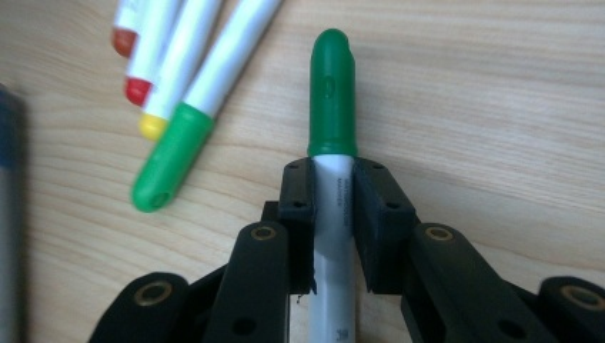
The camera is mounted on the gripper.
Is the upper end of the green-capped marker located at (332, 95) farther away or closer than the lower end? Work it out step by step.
Ends: upper (333, 29); lower (330, 156)
Axis, lower to upper (right, down, forward): [0.03, -1.00, 0.09]
Result: farther away
